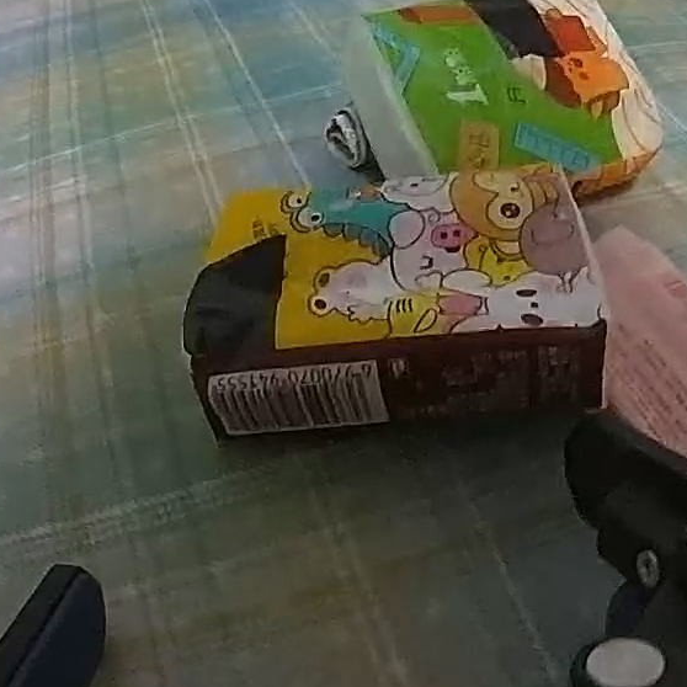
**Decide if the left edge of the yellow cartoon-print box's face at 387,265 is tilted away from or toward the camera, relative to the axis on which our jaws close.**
Away

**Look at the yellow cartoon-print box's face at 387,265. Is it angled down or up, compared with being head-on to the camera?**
Up

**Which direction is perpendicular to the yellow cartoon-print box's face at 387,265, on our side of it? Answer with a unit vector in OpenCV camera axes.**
x=-0.14, y=-0.59, z=-0.79

